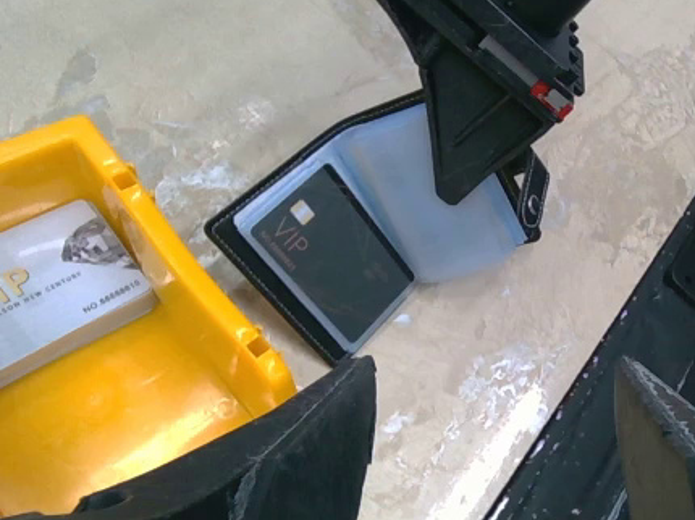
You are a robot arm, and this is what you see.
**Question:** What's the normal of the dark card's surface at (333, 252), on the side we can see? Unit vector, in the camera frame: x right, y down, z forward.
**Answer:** (0.48, 0.12, -0.87)

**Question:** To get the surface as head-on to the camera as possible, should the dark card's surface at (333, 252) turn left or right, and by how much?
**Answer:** turn it left by 28°

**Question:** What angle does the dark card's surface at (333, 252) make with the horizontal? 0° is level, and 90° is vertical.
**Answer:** 33°

